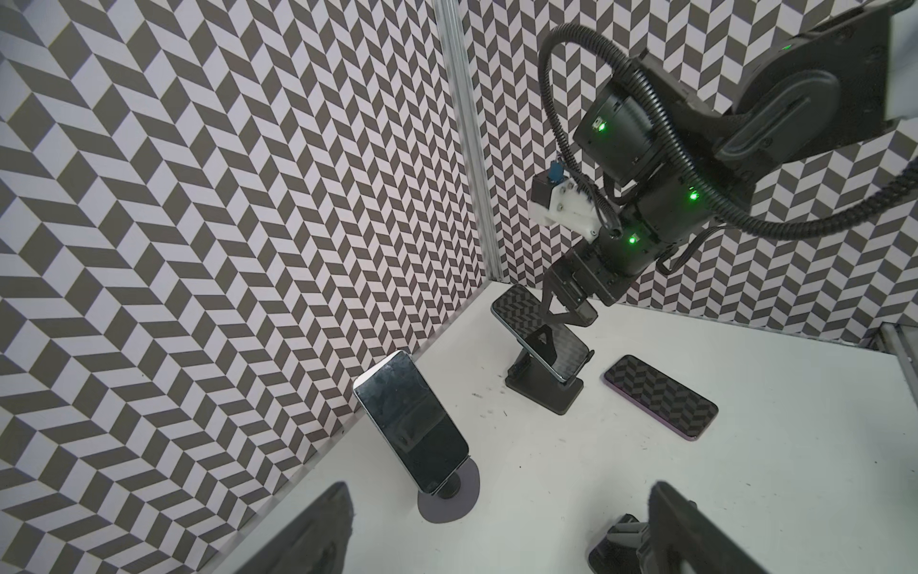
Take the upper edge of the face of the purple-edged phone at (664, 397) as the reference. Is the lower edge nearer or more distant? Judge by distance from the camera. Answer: nearer
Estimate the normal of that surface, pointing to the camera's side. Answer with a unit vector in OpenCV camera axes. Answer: (-0.25, -0.82, -0.51)
